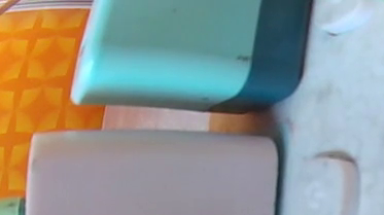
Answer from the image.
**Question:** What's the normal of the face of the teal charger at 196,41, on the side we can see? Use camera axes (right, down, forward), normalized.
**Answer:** x=0.27, y=-0.22, z=-0.94

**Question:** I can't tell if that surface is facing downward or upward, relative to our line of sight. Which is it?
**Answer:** up

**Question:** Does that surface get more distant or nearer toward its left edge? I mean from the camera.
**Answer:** nearer

